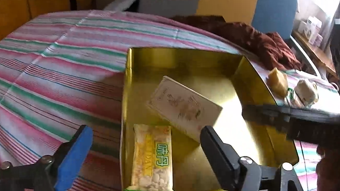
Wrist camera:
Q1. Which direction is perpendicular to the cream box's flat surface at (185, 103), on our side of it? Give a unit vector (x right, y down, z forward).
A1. [-0.17, -0.33, -0.93]

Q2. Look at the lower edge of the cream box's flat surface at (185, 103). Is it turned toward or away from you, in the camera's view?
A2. Toward

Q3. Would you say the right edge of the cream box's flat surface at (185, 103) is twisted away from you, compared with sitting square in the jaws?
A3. No

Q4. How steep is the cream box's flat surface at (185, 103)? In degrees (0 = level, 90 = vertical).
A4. 29°

